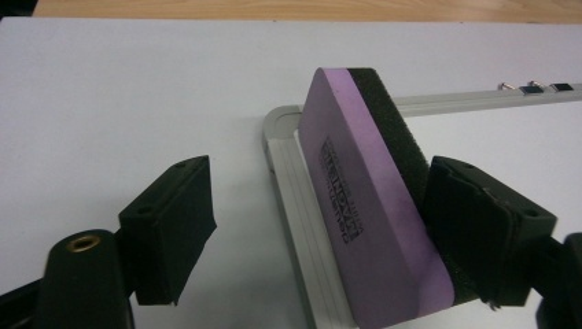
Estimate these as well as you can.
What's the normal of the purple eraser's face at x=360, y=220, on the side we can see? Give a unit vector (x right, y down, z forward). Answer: x=-0.95, y=0.07, z=-0.31
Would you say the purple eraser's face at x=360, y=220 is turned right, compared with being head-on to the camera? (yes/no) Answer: No.
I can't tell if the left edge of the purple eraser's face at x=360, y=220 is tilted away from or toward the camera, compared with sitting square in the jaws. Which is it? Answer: Away.
